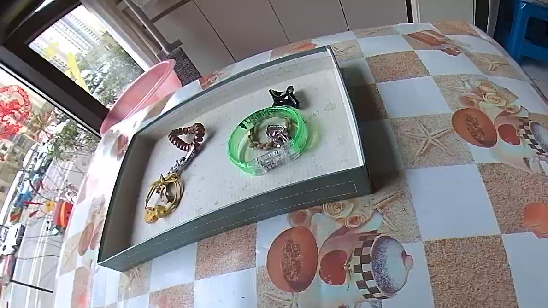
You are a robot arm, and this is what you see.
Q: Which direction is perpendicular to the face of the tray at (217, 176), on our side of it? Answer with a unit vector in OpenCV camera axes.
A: x=-0.40, y=-0.63, z=-0.67
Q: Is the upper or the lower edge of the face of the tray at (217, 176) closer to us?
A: lower
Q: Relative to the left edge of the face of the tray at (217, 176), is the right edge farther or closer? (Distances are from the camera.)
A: closer
